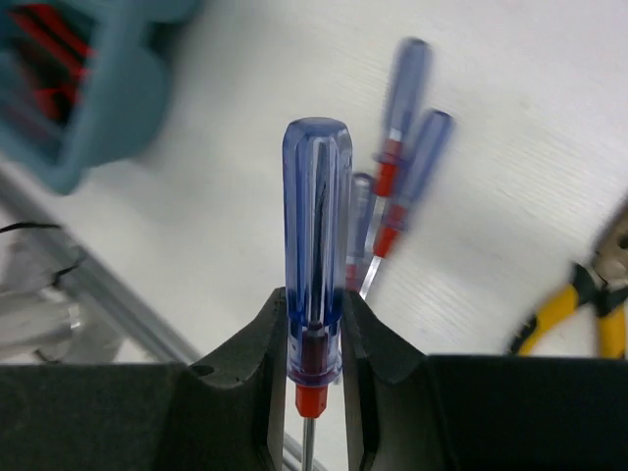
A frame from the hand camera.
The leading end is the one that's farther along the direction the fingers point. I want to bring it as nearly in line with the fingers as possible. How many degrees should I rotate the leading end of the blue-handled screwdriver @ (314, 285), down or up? Turn it 70° down
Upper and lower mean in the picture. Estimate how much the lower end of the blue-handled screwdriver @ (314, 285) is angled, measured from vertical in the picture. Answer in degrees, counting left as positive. 2
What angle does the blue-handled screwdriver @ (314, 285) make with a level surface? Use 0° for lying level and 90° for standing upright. 21°
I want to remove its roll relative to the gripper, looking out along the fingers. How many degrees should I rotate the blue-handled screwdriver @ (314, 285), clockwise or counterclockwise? Turn it 3° counterclockwise
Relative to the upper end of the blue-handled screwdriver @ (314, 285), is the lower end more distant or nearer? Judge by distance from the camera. More distant
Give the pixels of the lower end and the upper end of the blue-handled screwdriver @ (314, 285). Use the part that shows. (307, 469) and (322, 118)
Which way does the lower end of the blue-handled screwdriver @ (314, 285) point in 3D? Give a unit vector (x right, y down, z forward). [-0.03, 0.88, 0.47]
